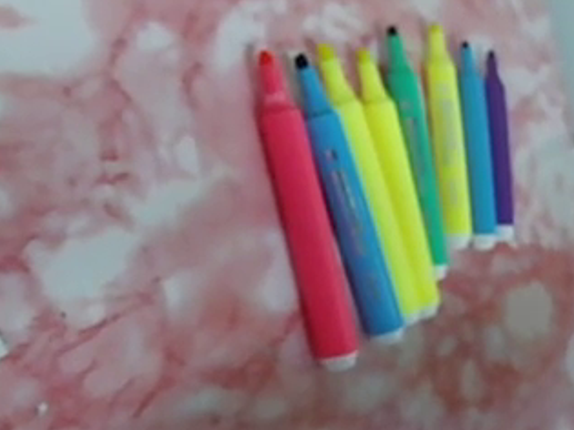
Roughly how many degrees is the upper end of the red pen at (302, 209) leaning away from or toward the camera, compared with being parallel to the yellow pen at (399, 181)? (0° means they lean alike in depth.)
Toward the camera by 3 degrees
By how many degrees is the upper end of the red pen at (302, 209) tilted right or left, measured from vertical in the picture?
Left by 14 degrees
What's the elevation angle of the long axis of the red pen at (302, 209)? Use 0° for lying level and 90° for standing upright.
1 degree
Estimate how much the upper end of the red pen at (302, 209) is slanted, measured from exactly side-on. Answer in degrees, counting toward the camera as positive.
5
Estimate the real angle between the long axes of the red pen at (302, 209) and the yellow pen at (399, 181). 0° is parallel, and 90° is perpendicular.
3 degrees
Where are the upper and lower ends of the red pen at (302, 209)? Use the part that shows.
(261, 51) and (340, 369)
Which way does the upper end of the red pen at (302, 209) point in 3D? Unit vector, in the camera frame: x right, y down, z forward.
(-0.24, -0.97, -0.08)
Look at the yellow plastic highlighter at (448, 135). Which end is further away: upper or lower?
The upper end
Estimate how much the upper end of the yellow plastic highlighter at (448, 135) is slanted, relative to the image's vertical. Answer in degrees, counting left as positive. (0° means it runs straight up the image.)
7
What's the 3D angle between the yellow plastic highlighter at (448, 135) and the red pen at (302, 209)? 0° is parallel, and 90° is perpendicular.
20 degrees
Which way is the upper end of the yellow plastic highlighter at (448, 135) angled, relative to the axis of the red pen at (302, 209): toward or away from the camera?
Away from the camera
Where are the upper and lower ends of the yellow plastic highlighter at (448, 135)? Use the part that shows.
(432, 26) and (460, 247)
